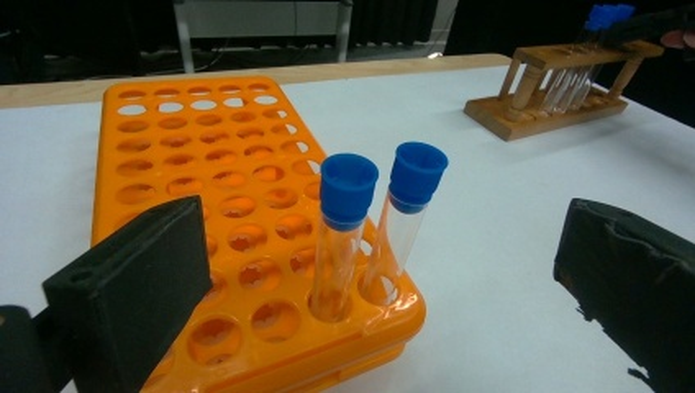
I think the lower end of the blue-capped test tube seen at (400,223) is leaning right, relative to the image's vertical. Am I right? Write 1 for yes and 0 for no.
0
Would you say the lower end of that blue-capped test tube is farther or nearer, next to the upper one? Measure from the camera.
Farther
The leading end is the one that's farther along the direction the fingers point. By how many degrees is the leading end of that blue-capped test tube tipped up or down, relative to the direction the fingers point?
Down by 66°
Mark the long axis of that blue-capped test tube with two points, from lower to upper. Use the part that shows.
(374,303) and (425,143)
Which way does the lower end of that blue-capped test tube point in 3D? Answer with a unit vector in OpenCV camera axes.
(-0.12, 0.75, 0.65)
